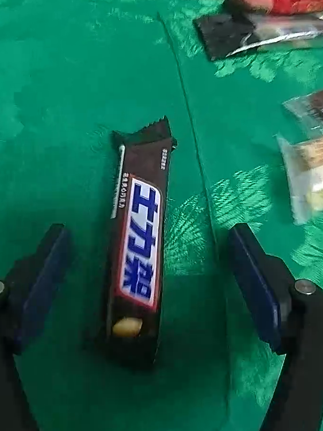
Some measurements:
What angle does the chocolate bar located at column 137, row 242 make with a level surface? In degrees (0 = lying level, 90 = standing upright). 1 degree.
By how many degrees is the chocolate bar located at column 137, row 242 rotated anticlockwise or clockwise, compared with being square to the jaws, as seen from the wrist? 6 degrees clockwise.
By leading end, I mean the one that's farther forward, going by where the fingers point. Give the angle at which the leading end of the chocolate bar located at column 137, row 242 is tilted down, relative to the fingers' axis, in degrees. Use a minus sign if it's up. -46
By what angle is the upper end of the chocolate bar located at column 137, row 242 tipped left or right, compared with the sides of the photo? 5 degrees right.
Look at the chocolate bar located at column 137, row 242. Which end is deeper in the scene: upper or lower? Upper.
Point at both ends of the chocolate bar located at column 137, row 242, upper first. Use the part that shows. column 148, row 116 and column 127, row 366
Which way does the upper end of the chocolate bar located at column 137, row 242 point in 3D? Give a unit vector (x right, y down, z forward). [0.05, -0.96, 0.29]
